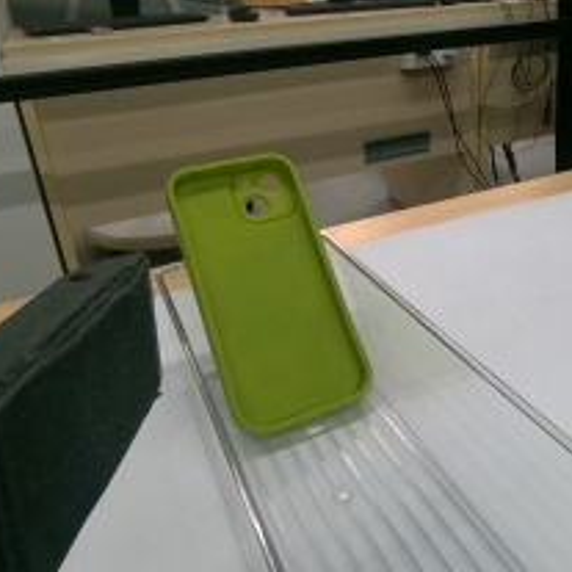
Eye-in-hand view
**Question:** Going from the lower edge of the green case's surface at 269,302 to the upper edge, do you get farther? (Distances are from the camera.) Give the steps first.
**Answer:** Normal (right, down, forward): [0.14, -0.35, -0.93]
Result: Yes.

